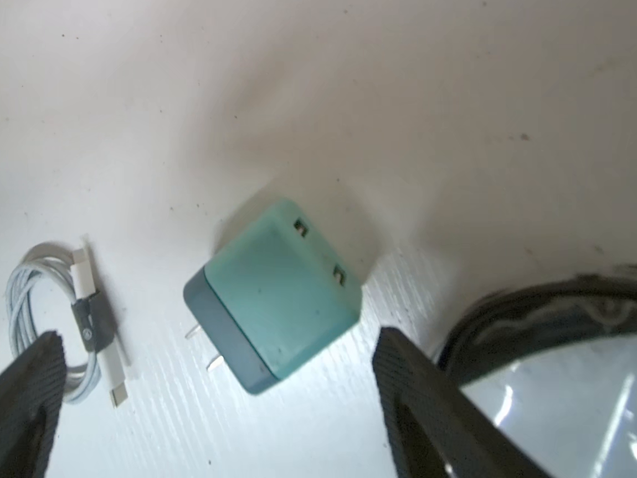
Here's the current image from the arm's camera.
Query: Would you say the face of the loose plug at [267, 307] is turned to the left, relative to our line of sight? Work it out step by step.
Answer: Normal (right, down, forward): x=-0.12, y=0.21, z=-0.97
Result: Yep
